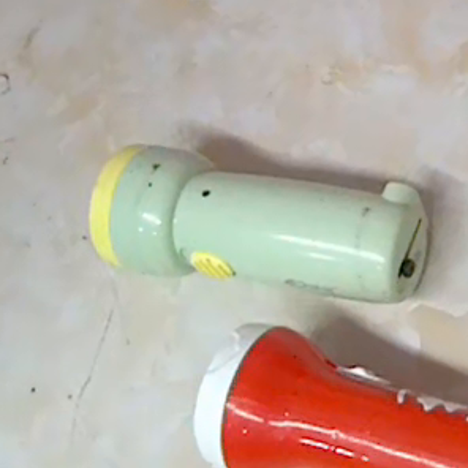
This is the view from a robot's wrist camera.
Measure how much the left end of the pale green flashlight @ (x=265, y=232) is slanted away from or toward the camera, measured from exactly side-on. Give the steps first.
Ends: left (x=90, y=202); right (x=426, y=259)
Axis, right to left (right, down, forward): (-0.85, -0.15, 0.50)
Result: 29 degrees away.
